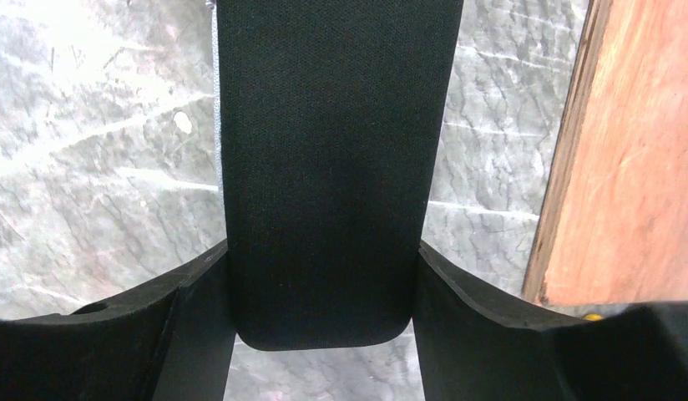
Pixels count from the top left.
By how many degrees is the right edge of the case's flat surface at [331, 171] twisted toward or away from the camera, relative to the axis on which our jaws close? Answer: 7° away
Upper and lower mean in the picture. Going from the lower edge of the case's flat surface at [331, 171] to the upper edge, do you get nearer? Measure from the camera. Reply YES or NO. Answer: YES
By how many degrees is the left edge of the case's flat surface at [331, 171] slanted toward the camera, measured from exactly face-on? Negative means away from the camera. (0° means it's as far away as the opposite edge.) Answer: 5
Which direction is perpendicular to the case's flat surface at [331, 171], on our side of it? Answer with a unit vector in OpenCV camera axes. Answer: [0.12, 0.34, -0.93]
